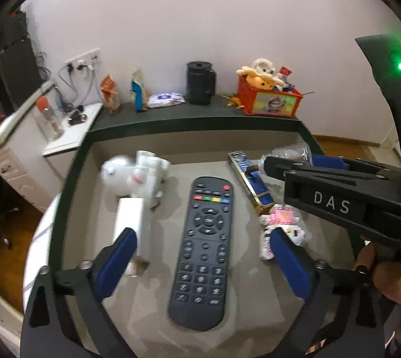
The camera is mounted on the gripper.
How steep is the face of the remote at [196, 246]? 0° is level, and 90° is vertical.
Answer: 4 degrees
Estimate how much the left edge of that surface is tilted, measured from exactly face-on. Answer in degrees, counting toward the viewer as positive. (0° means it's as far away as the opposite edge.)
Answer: 0
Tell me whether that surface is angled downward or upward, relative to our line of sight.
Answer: up
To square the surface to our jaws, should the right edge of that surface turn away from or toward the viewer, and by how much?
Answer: turn it 1 degree toward the viewer
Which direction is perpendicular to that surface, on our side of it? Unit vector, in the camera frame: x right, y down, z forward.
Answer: x=0.03, y=-0.63, z=-0.78
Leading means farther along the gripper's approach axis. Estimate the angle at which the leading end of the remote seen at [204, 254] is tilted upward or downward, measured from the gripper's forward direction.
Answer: 37 degrees up
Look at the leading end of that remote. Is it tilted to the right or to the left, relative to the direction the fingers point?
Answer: right
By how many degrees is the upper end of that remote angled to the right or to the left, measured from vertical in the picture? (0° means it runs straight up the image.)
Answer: 8 degrees right
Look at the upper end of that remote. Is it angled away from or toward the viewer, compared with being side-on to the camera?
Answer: away
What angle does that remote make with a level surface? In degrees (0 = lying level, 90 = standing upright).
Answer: 4 degrees
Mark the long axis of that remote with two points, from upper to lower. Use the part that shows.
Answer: [214, 177] and [193, 330]
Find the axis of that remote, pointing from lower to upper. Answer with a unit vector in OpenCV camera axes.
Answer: x=0.14, y=-0.78, z=0.62
